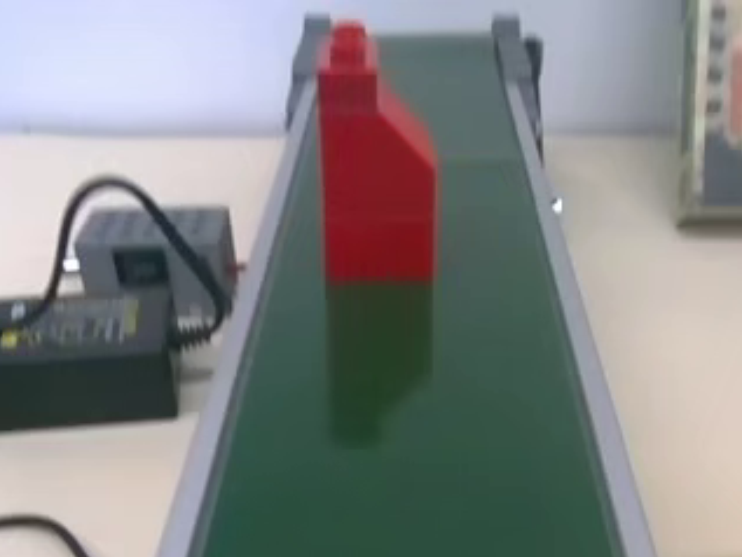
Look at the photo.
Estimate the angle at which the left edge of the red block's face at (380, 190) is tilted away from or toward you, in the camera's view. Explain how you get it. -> Normal (right, down, forward): (0.01, 0.45, -0.90)
Result: Toward me by 1°
